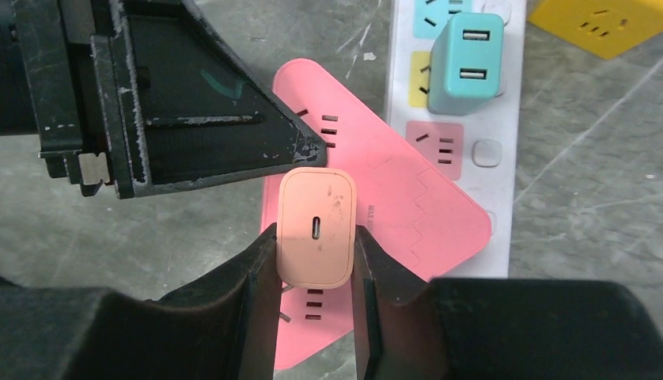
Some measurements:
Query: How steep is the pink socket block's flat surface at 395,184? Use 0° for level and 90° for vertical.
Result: 9 degrees
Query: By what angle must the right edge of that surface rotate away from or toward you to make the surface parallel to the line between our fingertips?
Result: turn it 4 degrees toward me
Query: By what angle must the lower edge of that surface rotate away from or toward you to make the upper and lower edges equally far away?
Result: turn it 4 degrees toward me
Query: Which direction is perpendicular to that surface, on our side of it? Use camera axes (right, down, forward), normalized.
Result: (0.06, 0.08, -1.00)
